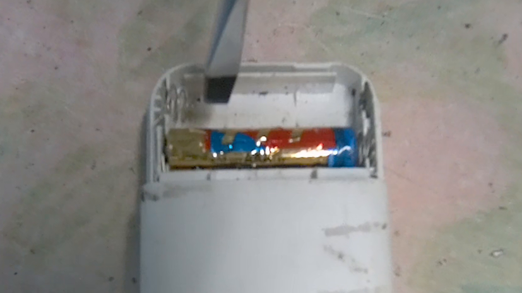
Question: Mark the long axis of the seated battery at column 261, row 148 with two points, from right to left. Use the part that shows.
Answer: column 357, row 148 and column 164, row 149

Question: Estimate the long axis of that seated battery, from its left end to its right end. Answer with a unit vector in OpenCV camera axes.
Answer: x=1.00, y=-0.01, z=-0.01

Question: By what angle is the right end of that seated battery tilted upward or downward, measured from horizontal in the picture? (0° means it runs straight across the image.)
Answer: 0 deg.

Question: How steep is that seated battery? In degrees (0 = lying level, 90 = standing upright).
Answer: 7 deg.

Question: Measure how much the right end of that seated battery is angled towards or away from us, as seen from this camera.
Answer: Towards by 1 deg.

